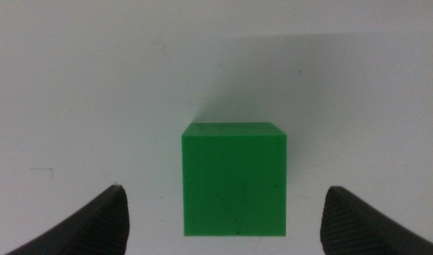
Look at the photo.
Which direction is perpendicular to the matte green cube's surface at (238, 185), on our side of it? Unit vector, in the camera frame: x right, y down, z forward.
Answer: x=0.01, y=0.11, z=-0.99
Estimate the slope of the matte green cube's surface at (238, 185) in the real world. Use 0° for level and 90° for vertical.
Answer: 2 degrees
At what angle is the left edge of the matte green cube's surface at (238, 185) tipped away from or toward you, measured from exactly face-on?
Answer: 4 degrees toward me
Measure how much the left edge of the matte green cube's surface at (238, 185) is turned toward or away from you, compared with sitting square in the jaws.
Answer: 1 degree away from me
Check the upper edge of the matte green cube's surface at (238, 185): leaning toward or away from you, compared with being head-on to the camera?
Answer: Toward me
